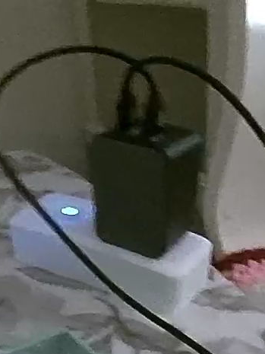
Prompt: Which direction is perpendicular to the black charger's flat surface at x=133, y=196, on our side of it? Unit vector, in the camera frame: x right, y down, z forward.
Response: [-0.43, 0.39, -0.82]

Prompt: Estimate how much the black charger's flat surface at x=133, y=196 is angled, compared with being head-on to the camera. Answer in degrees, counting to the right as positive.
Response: -28

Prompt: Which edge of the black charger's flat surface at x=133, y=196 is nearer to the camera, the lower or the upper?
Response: the upper edge

